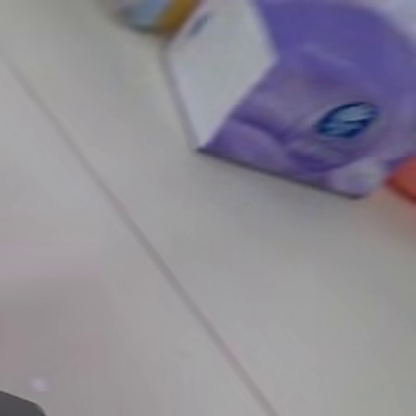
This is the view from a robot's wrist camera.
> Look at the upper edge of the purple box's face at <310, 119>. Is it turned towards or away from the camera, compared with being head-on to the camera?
Towards
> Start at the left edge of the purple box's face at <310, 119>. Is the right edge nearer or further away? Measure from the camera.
Further away
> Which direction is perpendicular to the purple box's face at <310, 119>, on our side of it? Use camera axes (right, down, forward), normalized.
(0.23, 0.67, -0.71)
